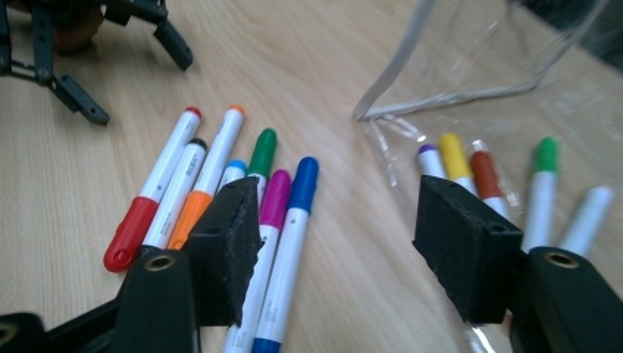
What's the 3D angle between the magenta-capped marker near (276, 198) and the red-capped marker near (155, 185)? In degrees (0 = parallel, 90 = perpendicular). 1°
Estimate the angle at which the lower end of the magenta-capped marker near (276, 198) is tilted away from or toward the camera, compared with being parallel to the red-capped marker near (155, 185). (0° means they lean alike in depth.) 0°
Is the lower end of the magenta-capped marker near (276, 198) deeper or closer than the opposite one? closer
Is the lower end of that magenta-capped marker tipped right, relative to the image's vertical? no
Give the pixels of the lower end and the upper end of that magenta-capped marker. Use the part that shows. (268, 227) and (283, 169)
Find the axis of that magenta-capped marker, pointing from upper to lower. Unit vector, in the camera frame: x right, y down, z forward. [-0.16, 0.81, -0.56]
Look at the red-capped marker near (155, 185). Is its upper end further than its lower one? yes
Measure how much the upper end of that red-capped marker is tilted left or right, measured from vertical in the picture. 26° right
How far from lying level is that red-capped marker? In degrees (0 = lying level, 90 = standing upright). 0°
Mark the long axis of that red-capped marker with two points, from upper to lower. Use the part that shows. (194, 107) and (112, 271)
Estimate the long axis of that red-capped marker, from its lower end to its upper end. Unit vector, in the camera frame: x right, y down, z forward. [0.14, -0.81, 0.57]
